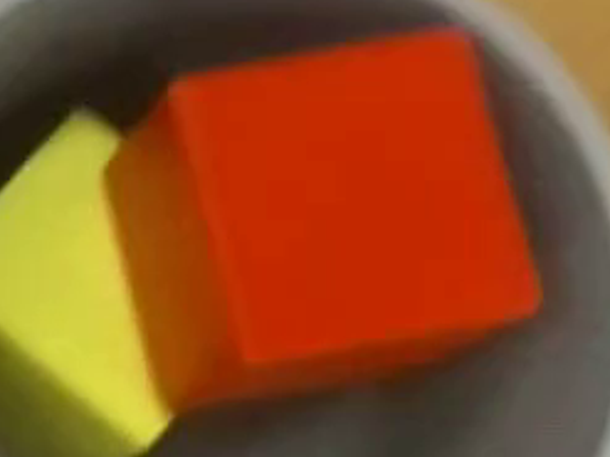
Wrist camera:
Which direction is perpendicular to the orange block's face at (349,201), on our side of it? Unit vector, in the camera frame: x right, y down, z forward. x=0.37, y=-0.22, z=-0.90
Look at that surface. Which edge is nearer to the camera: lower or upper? Lower.
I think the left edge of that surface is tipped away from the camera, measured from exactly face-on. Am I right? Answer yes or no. No.
